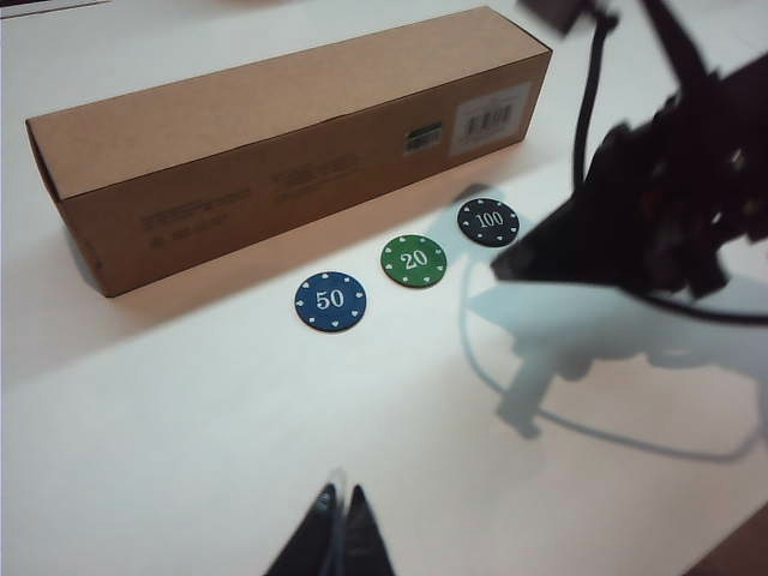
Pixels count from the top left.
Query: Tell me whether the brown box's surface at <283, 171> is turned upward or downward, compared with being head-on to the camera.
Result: Down.
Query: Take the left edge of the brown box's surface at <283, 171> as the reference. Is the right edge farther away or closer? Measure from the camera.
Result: Farther away.
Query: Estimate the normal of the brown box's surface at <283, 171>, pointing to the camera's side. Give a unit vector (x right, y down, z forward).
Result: (0.54, 0.67, -0.51)
